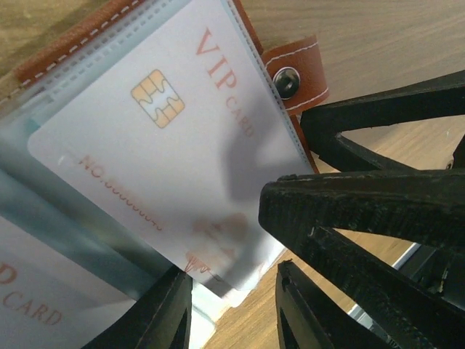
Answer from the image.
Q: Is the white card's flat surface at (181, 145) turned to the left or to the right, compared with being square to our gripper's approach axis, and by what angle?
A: right by 34°
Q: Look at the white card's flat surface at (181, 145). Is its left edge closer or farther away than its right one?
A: closer
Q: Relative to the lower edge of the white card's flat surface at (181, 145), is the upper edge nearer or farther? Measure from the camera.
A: nearer
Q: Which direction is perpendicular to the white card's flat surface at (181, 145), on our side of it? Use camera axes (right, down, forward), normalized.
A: [0.56, 0.26, -0.79]
